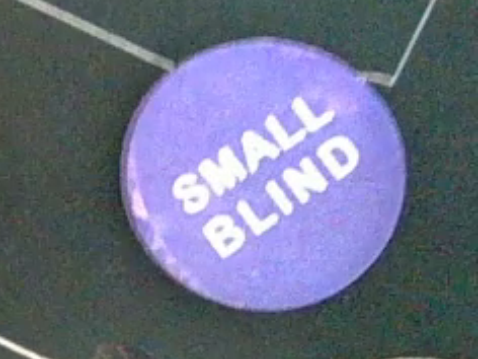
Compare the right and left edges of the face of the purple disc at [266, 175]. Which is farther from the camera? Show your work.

Normal (right, down, forward): [0.38, 0.03, -0.92]
Result: Right

